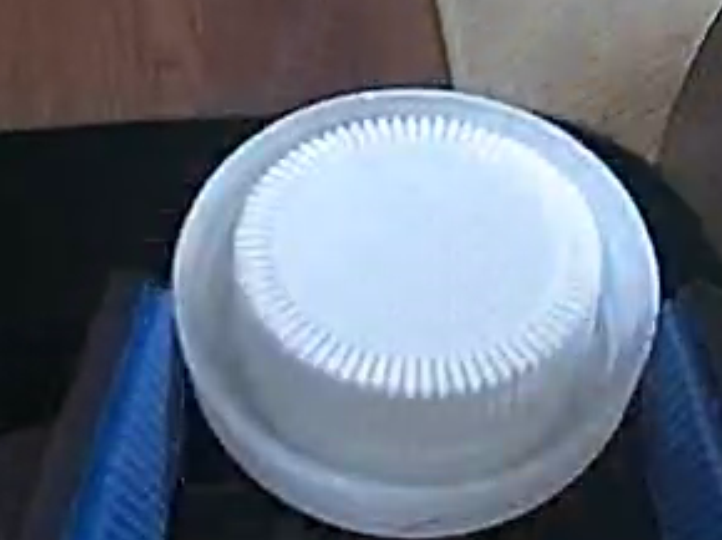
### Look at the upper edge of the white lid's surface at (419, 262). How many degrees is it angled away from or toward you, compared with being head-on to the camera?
34 deg away.

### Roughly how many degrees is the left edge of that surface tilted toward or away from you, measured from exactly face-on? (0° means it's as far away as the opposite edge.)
5 deg toward.

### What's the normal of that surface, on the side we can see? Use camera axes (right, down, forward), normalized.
[0.05, -0.56, -0.83]

